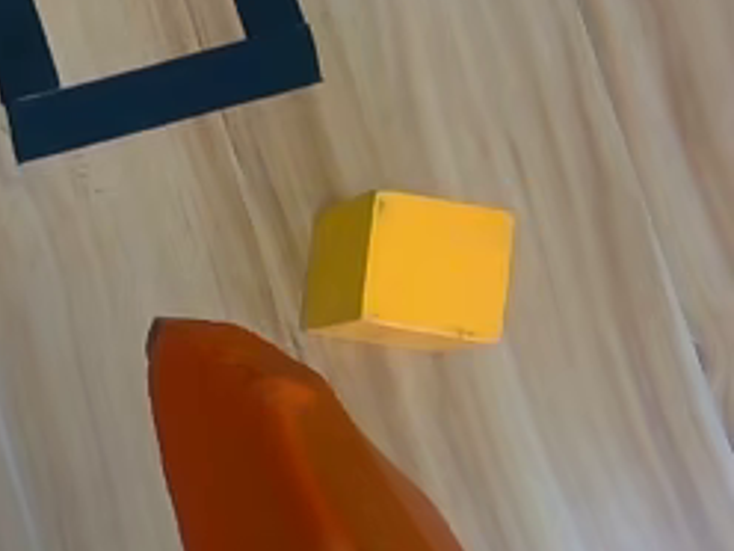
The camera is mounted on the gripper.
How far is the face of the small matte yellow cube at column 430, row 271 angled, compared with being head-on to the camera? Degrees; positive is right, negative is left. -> 30
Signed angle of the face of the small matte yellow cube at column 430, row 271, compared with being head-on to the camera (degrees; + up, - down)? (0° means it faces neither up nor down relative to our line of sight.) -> 8
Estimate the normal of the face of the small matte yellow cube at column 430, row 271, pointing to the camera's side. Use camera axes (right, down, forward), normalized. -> x=0.45, y=-0.12, z=-0.88
